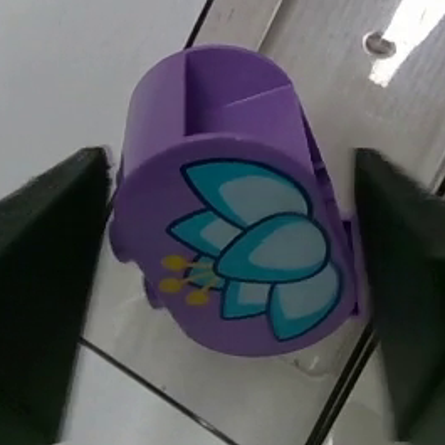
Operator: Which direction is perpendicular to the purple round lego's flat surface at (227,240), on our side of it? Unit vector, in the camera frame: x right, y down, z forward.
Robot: (-0.03, 0.66, -0.75)
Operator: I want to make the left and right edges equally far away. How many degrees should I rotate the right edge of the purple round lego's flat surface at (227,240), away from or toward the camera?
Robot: Turn it away from the camera by 2°
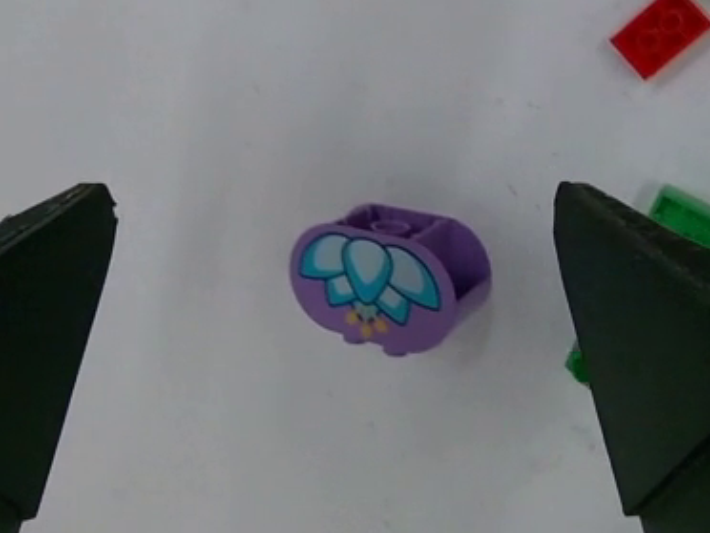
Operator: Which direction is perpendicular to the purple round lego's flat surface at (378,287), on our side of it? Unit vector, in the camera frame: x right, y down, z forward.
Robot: (-0.52, 0.30, -0.80)
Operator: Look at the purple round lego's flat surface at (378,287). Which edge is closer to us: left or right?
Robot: Right
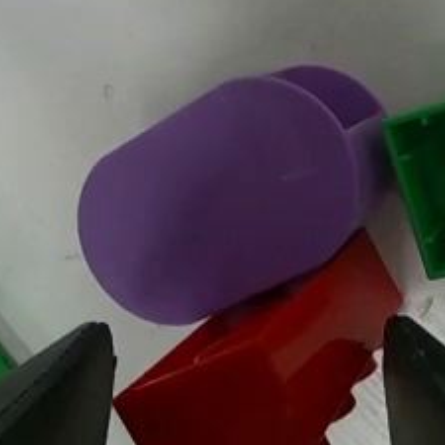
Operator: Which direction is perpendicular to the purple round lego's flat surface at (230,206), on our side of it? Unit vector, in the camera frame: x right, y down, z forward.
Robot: (-0.43, 0.12, -0.89)
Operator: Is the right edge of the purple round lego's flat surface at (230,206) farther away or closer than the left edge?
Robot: Closer
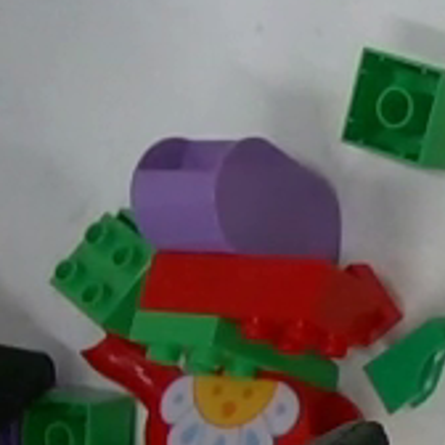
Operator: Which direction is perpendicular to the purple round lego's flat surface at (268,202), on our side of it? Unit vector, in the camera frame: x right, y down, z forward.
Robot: (0.76, -0.05, -0.65)
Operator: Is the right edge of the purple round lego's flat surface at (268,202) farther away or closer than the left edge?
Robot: Farther away
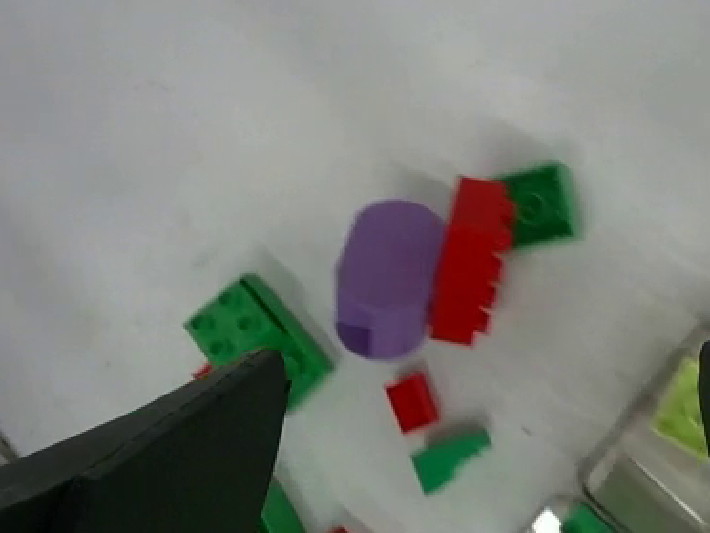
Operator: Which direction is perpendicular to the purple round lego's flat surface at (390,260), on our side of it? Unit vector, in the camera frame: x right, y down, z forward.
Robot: (-0.01, -0.66, -0.75)
